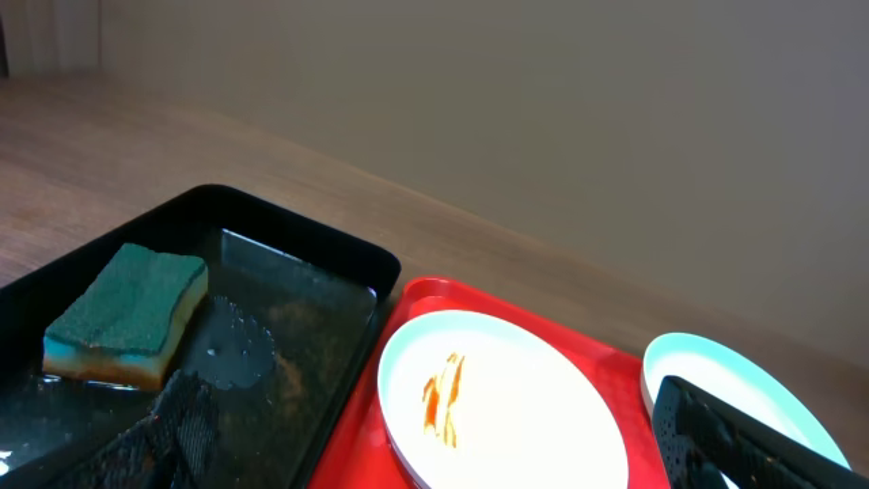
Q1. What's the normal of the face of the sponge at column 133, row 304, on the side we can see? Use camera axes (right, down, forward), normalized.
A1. (0.36, -0.79, -0.50)

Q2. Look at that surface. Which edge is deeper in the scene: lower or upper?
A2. upper

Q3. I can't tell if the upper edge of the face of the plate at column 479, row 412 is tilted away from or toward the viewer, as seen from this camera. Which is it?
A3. away

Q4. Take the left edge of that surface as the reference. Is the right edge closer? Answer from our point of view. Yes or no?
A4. no

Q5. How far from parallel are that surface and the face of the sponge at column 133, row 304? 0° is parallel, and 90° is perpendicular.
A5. 2°

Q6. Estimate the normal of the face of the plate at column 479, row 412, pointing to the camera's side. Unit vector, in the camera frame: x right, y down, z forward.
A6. (0.34, -0.80, -0.50)

